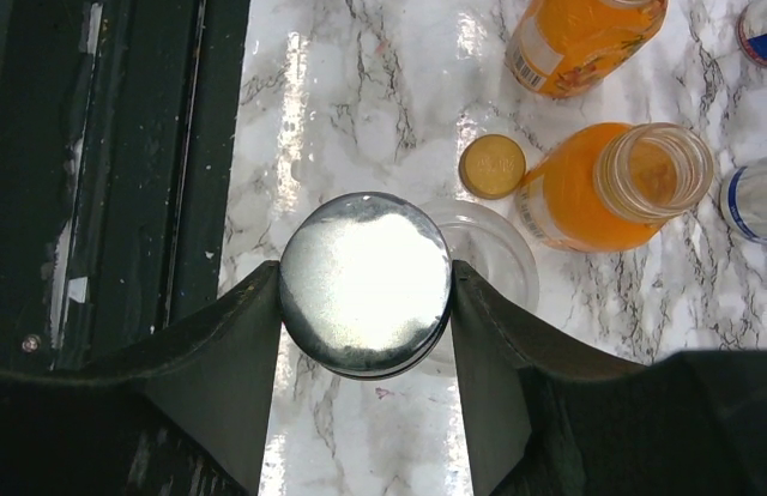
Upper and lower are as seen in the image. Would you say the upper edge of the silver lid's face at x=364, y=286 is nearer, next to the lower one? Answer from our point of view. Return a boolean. false
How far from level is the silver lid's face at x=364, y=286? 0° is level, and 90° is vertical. 12 degrees
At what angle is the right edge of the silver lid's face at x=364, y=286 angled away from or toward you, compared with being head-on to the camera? 5 degrees toward
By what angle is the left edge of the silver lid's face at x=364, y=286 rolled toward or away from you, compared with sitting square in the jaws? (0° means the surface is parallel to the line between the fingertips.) 2 degrees away
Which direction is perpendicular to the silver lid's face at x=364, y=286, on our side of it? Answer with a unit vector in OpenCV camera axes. [-0.05, -0.23, -0.97]
